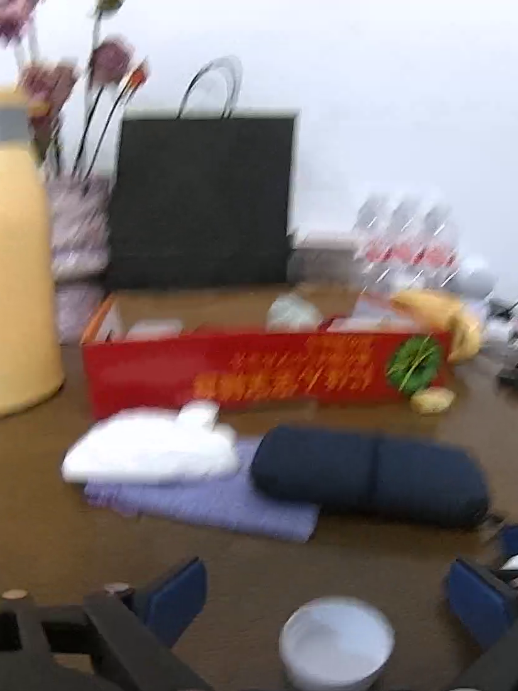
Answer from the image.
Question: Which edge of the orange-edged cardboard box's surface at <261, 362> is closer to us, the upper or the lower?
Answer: upper

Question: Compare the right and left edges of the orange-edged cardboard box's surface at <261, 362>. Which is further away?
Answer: right

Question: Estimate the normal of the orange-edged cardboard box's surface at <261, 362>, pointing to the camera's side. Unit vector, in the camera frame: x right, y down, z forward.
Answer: x=0.21, y=0.32, z=-0.92

